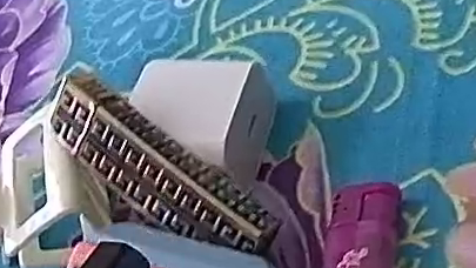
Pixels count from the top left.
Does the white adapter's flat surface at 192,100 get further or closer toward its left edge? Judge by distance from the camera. further
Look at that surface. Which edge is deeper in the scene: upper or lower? upper
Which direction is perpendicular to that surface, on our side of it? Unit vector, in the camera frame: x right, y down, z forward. [-0.34, -0.57, -0.75]
